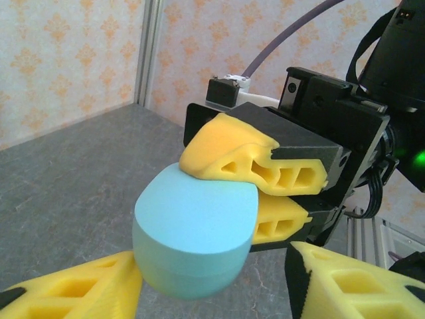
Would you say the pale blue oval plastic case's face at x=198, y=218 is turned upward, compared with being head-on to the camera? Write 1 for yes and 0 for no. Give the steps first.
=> Normal (right, down, forward): [0.16, -0.85, -0.50]
Result: 1
